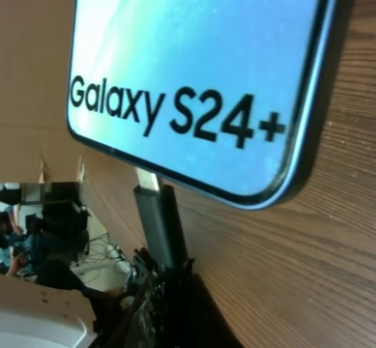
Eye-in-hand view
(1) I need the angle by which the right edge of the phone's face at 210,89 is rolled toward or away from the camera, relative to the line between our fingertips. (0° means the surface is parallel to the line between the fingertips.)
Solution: 42 degrees toward the camera
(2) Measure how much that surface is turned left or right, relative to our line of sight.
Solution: 39 degrees left
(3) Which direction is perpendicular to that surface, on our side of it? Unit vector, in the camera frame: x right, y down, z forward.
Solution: x=-0.67, y=0.04, z=-0.74
